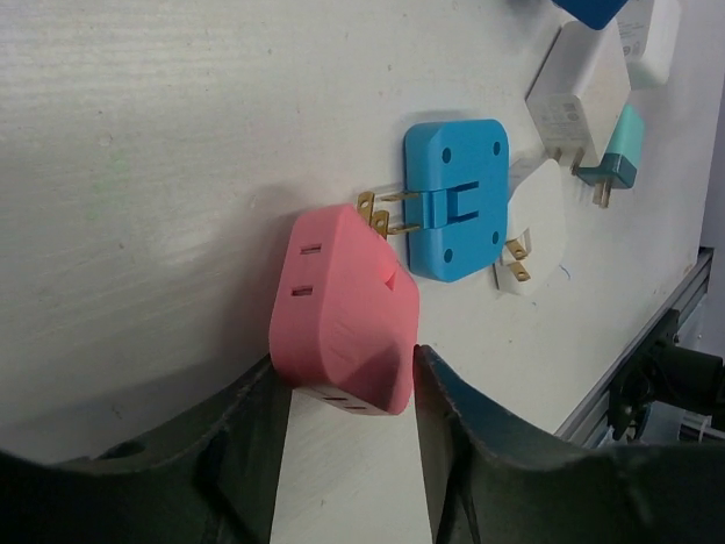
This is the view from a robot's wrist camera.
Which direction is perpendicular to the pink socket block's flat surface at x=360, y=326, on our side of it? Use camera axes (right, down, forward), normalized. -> x=0.83, y=-0.08, z=-0.56
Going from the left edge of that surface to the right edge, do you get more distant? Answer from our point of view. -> yes
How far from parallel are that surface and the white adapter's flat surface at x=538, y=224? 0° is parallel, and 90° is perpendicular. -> 20 degrees
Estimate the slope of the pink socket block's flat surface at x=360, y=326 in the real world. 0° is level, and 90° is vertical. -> 19 degrees
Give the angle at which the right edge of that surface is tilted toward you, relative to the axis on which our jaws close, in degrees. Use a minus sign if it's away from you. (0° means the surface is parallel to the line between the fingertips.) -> -57
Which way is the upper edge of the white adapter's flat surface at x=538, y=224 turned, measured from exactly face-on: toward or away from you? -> toward
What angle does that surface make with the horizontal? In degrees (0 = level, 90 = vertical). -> 1 degree
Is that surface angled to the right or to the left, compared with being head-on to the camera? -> right
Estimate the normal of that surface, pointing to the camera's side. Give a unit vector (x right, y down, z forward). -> x=0.66, y=0.18, z=-0.72
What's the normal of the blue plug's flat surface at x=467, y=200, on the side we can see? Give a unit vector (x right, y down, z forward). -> x=0.66, y=0.17, z=-0.73
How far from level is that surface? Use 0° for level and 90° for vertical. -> 1 degree
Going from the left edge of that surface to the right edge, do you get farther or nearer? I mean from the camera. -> farther
